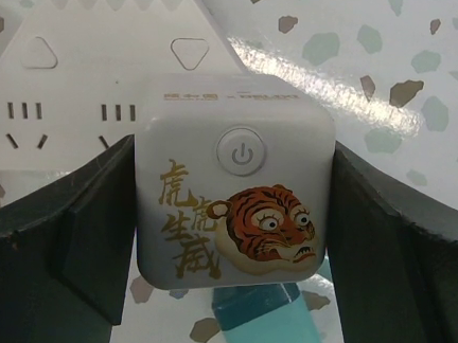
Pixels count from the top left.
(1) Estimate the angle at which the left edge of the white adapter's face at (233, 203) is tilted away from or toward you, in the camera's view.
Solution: 8° toward
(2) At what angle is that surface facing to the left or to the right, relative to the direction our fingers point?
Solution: 9° right
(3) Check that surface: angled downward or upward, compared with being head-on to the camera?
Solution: down
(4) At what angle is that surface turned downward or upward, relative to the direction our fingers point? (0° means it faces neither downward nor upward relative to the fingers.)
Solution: 39° up
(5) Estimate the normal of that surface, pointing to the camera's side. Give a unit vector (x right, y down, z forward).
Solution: [0.11, 0.36, -0.93]
